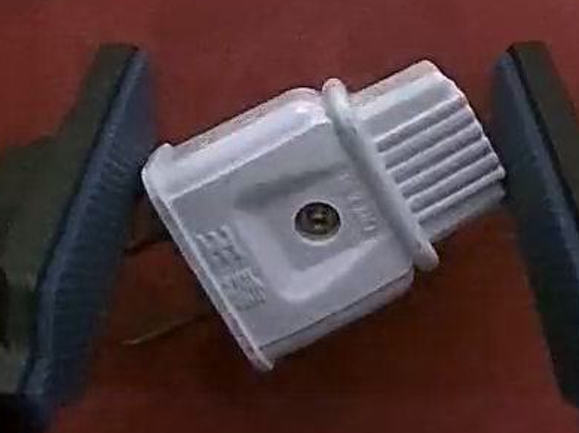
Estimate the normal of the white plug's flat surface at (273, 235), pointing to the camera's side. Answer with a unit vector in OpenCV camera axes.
[0.11, 0.12, -0.99]

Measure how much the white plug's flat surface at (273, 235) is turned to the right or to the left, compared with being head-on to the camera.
6° to the right

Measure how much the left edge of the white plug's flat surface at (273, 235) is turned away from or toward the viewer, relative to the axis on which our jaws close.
9° toward the viewer

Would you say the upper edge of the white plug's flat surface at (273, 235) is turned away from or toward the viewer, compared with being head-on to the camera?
toward the viewer

